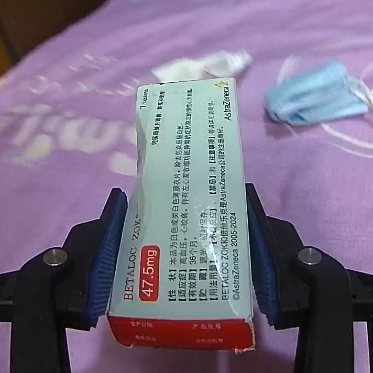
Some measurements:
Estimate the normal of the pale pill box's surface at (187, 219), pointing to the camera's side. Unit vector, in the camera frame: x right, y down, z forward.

x=-0.12, y=-0.53, z=-0.84

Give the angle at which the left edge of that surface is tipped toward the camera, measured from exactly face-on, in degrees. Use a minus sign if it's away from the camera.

-7

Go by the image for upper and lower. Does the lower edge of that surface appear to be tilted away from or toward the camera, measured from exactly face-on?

Toward the camera

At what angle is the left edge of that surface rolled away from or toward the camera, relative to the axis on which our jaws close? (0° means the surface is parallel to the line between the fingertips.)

7° away from the camera

